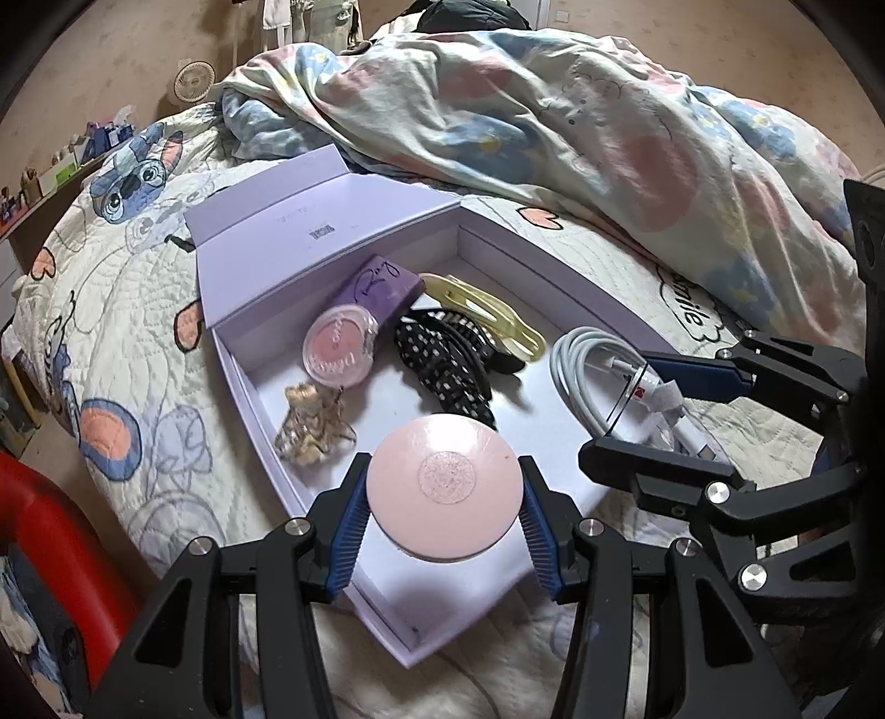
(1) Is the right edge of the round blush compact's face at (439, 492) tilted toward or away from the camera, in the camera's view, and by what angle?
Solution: Away by 1°.
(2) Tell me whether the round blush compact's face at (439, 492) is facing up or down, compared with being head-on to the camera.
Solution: Up.
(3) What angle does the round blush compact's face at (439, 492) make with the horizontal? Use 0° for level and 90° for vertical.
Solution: 4°.
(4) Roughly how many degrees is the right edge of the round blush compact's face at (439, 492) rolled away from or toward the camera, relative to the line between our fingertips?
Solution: Away by 1°.
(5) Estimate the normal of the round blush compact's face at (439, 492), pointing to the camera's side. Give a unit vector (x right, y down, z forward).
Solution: (0.03, -0.63, -0.77)
